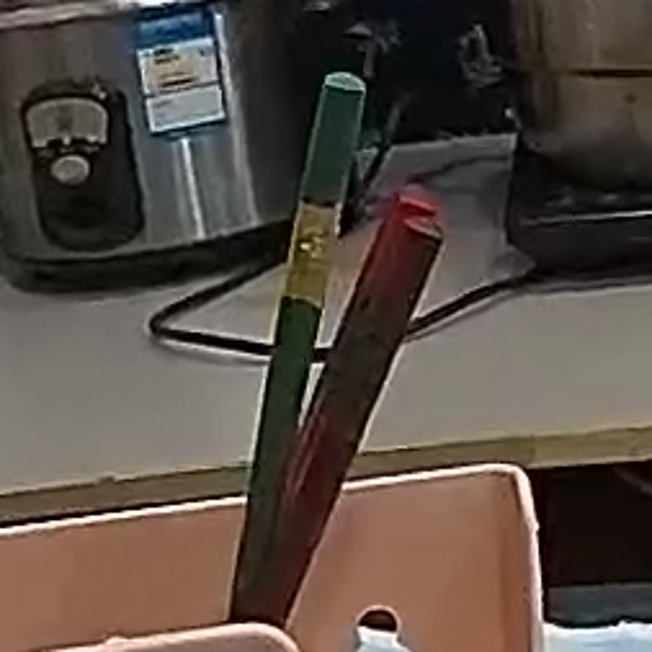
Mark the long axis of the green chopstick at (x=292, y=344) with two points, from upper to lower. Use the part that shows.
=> (x=349, y=73) and (x=241, y=618)
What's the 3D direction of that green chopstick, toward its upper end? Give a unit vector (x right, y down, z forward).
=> (0.18, -0.90, -0.39)
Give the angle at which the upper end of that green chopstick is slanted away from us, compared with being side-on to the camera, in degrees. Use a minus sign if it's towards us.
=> -25
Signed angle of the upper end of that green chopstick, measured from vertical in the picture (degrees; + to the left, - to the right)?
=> -11
